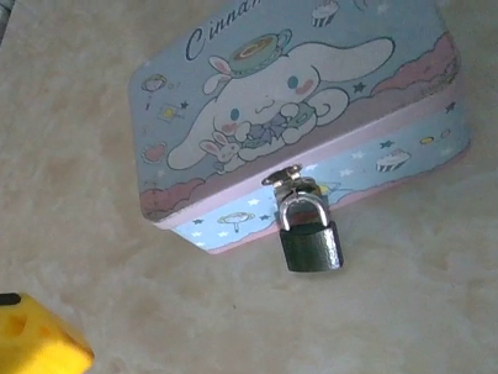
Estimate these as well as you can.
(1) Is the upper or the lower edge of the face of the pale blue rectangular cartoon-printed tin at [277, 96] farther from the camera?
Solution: Upper.
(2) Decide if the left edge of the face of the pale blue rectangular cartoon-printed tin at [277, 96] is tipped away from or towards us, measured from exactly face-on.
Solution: Away.
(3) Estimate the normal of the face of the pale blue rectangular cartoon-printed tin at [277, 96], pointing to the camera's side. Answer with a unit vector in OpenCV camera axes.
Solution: (-0.43, -0.38, -0.82)
